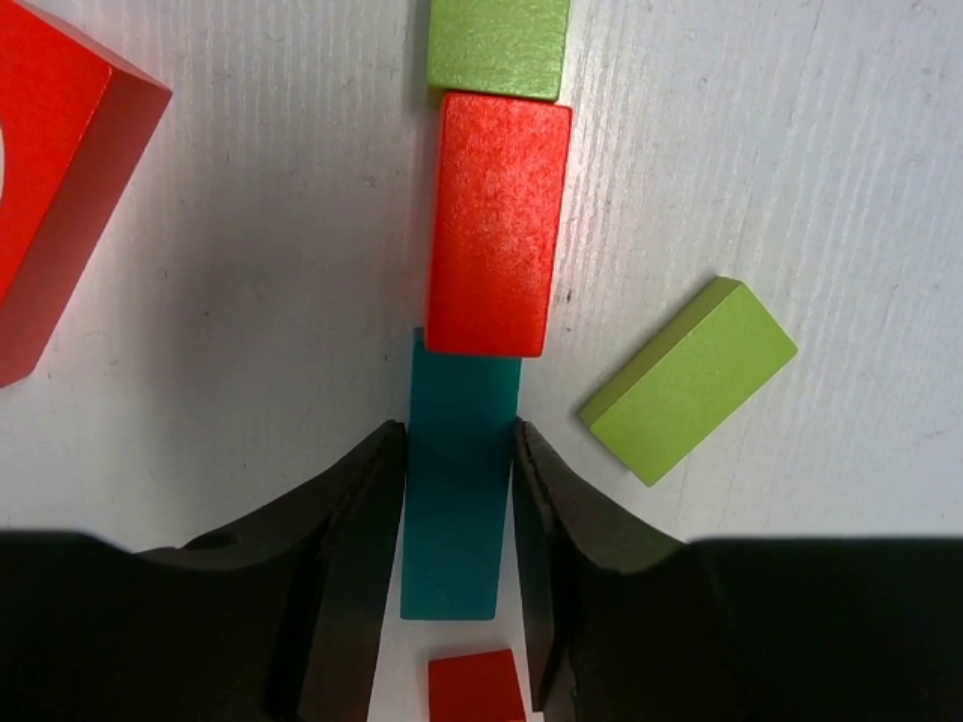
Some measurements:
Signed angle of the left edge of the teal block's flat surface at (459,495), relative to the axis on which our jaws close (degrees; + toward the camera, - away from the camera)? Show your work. Normal (right, down, forward): [0.14, 0.28, -0.95]
Line between the fingertips: [1.00, 0.01, 0.00]
Result: 8
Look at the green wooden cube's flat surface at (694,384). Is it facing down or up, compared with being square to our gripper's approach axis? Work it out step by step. Normal (right, down, forward): [0.06, 0.25, -0.97]
Fingers: [0.01, -0.77, 0.64]
Result: up
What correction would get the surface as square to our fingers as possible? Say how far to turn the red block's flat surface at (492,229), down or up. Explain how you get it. Normal (right, down, forward): [0.10, 0.26, -0.96]
Fingers: [0.01, -0.77, 0.64]
Result: turn it 35 deg down
